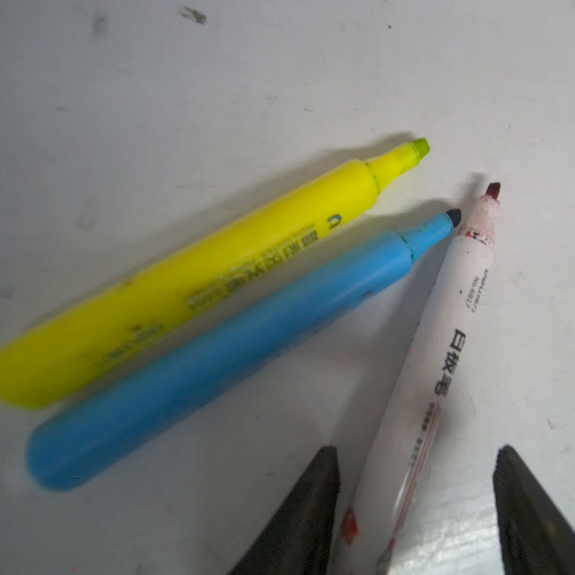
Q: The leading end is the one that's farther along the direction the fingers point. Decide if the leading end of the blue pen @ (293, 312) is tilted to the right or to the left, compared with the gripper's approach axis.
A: right
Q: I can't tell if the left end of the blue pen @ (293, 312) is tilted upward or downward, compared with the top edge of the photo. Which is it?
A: down
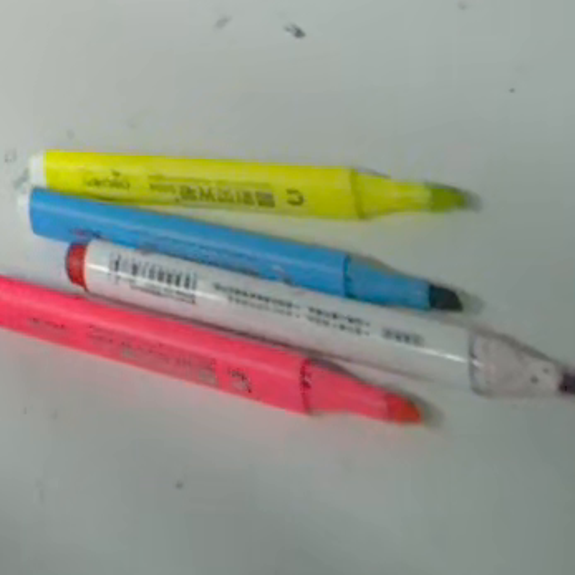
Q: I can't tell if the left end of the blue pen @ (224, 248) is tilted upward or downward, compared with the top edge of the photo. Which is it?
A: up
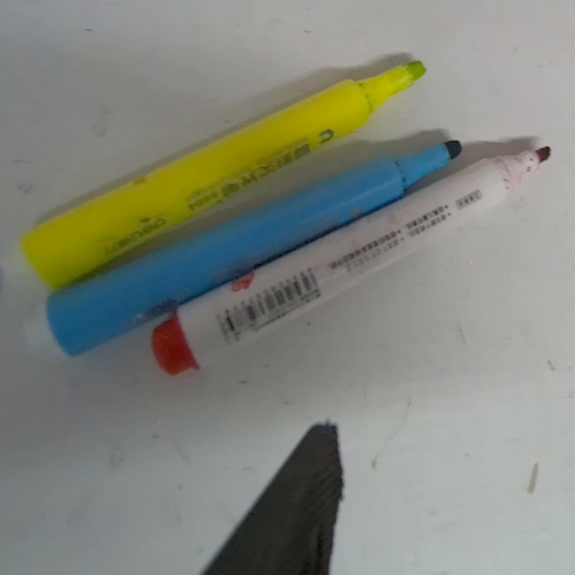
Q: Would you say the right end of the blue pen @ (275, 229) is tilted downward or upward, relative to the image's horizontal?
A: up
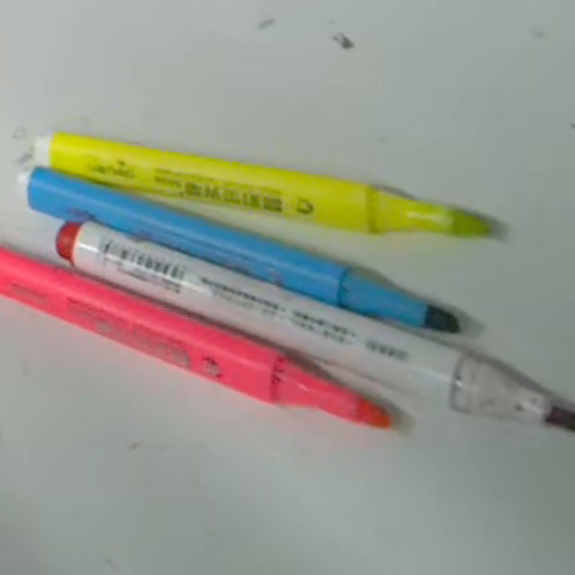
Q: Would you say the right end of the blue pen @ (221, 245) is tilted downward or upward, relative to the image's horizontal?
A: down
